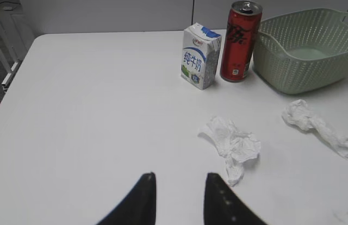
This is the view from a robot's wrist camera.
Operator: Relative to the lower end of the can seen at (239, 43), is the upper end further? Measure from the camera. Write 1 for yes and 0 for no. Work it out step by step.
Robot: Ends: upper (249, 1); lower (231, 81)
Axis, lower to upper (right, down, forward): [0.01, -0.70, -0.71]
Result: 0
